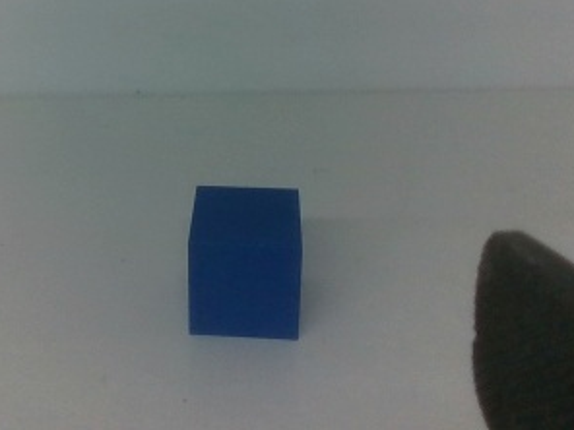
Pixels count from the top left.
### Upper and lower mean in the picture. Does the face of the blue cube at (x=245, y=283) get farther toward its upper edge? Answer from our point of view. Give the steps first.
Normal (right, down, forward): x=0.02, y=0.58, z=-0.81
Result: No

